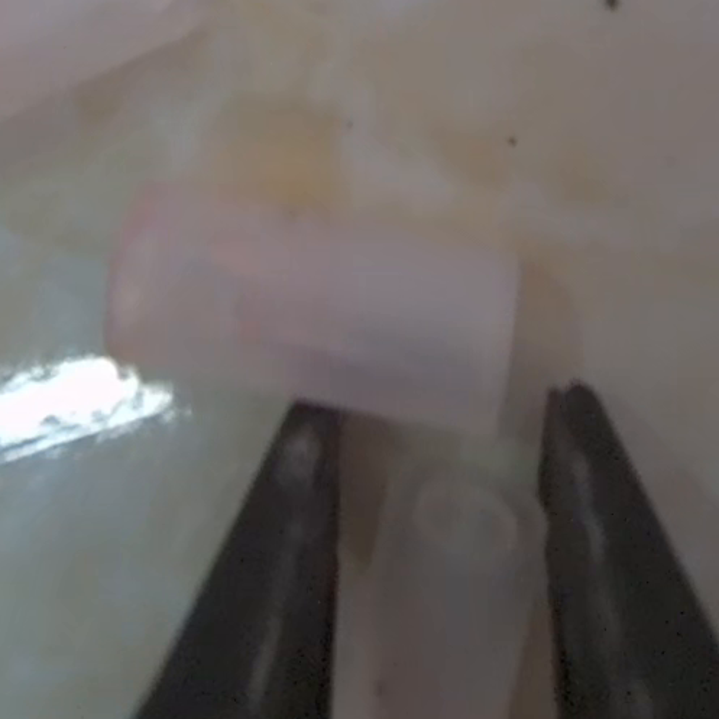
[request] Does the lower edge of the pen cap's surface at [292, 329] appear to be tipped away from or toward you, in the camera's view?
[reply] away from me
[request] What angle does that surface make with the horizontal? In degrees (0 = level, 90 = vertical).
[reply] 5°
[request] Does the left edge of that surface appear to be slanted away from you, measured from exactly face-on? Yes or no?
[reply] yes
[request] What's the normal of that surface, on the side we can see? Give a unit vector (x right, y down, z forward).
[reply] [-0.19, 0.38, -0.91]
